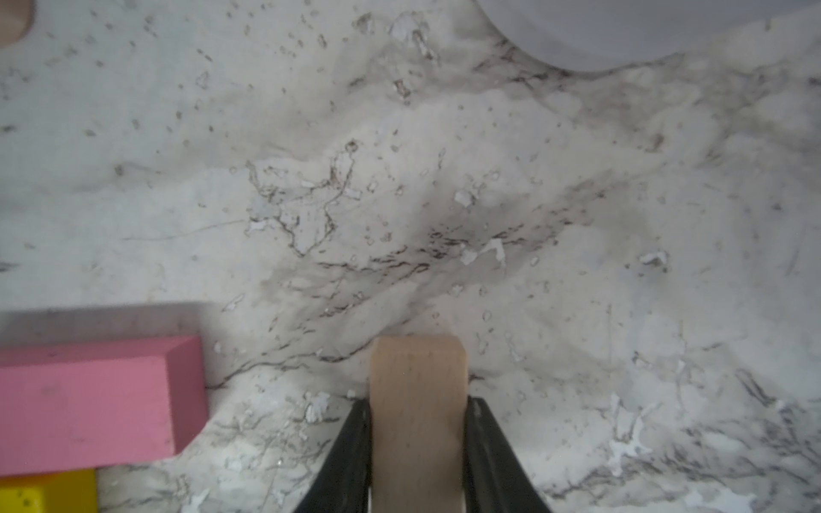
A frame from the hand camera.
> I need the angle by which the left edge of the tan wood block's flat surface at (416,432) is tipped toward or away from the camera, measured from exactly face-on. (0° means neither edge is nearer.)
5° toward
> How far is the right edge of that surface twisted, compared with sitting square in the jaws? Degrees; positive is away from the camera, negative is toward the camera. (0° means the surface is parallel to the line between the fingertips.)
4
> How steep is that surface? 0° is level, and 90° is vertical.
5°
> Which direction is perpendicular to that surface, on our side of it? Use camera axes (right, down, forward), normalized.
x=0.06, y=-0.01, z=-1.00
